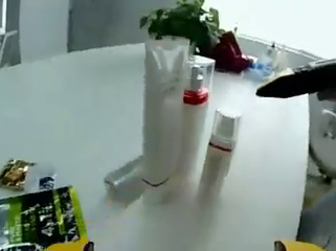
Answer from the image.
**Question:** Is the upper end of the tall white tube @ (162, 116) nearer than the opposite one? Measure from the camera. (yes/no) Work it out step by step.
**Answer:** Ends: upper (168, 37); lower (158, 196)
Axis, lower to upper (right, down, forward): x=0.06, y=-0.88, z=-0.46
Result: Yes.

